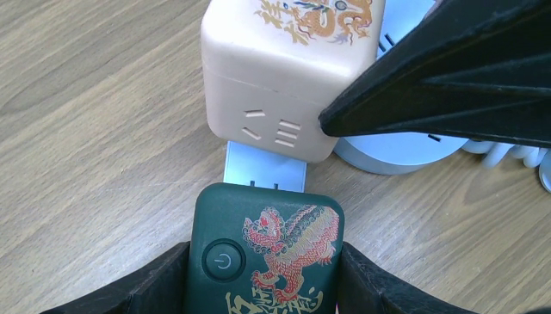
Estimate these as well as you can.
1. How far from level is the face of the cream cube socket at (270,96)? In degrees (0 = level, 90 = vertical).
66°.
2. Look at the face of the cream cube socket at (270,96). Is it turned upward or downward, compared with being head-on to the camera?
Down.
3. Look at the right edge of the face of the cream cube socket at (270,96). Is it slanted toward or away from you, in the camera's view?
Toward.
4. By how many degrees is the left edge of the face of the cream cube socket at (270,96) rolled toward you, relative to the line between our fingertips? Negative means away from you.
-13
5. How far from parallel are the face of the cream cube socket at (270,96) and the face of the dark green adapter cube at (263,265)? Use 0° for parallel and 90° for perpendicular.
67°.
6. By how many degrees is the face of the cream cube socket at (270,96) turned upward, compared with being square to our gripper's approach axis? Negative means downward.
-10
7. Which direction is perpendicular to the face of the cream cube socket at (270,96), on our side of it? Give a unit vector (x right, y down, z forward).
(-0.23, 0.77, -0.59)
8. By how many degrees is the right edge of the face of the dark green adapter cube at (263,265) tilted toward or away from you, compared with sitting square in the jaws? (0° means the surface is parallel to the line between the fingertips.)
Away by 5°.
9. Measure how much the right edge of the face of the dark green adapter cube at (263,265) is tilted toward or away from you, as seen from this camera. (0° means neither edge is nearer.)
Away by 3°.
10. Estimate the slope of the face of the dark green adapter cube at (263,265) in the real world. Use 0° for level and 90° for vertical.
1°.
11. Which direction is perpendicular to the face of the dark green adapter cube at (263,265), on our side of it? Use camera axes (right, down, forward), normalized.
(0.08, -0.21, -0.97)
